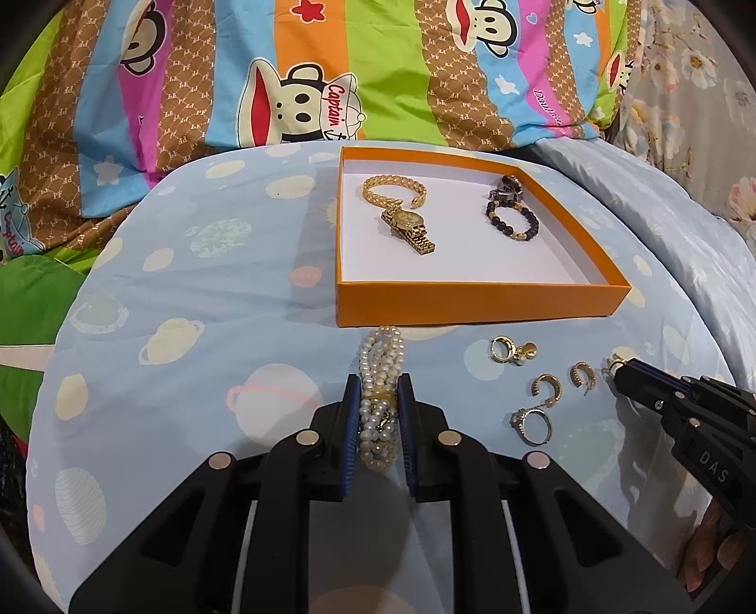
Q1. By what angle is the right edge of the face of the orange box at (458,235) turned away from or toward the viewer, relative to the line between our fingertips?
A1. 4 degrees away

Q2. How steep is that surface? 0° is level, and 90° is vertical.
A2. 1 degree

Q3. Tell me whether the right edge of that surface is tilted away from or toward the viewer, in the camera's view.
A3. away

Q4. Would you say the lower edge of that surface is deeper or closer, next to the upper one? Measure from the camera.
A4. closer

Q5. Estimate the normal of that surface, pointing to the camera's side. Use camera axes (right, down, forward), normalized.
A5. [0.08, -0.64, -0.76]

